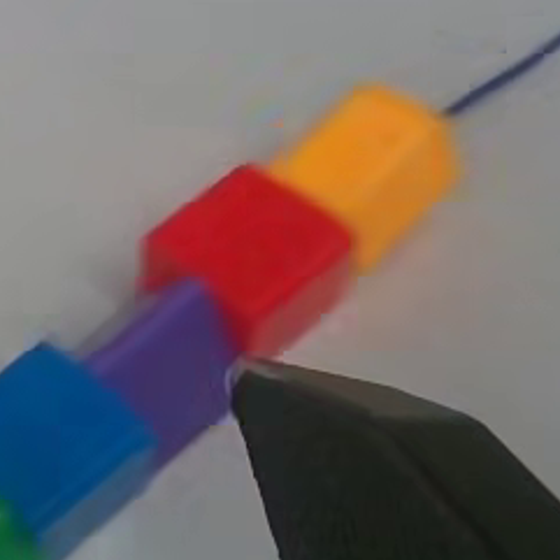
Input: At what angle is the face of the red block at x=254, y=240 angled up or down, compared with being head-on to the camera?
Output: up by 34 deg
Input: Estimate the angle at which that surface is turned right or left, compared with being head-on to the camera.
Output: right by 8 deg
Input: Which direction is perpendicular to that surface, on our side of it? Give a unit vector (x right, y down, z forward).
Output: [0.14, -0.52, -0.84]
